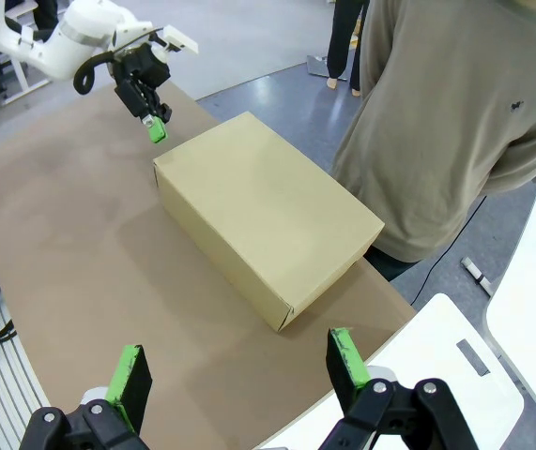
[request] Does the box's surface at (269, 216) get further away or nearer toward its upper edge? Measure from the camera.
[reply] Further away.
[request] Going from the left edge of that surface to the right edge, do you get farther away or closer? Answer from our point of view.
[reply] Farther away.
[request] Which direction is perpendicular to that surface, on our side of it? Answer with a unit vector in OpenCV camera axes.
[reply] [0.11, -0.55, -0.83]
